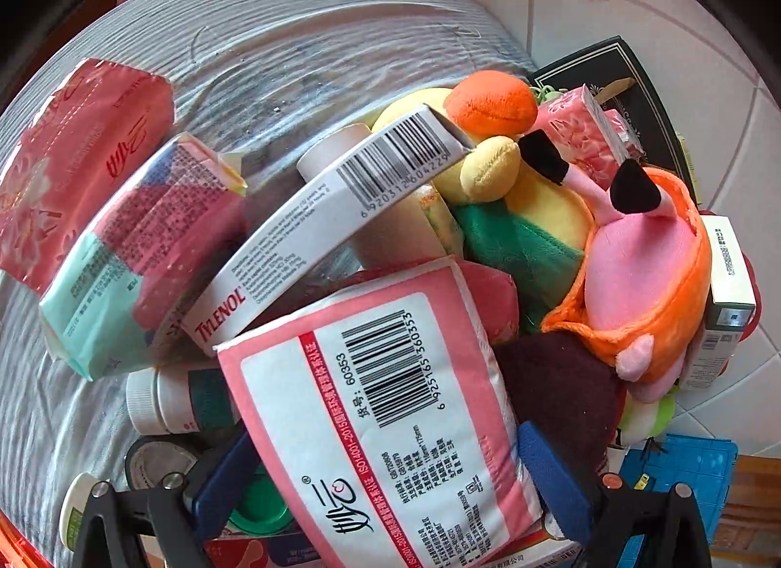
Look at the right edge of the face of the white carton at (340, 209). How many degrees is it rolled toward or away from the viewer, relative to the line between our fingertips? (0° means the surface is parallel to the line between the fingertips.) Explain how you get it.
Normal (right, down, forward): [-0.04, 0.30, -0.95]
Line between the fingertips: [1.00, 0.01, 0.01]
Result: Toward the viewer by 3°
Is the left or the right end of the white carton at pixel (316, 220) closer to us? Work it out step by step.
Ends: right (456, 121); left (194, 341)
Axis, left to right (right, down, forward): [0.81, -0.55, -0.21]
Result: The right end
